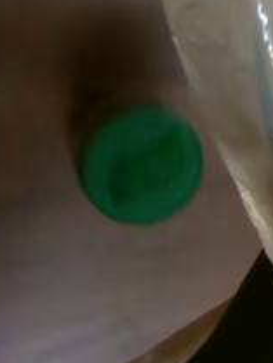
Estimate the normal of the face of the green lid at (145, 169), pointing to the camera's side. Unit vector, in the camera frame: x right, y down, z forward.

[0.18, 0.16, -0.97]

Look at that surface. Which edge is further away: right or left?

the right edge

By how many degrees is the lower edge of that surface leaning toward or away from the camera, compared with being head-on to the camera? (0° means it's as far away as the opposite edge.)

away from the camera by 8 degrees

